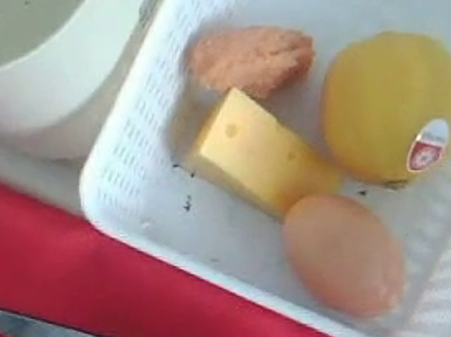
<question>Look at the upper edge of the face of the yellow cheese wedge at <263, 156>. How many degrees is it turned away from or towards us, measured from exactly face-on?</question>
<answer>5° towards us</answer>
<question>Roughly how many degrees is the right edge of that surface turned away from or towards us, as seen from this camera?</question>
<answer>28° away from us</answer>
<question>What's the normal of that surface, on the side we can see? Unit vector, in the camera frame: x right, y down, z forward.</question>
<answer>[0.43, 0.09, -0.90]</answer>
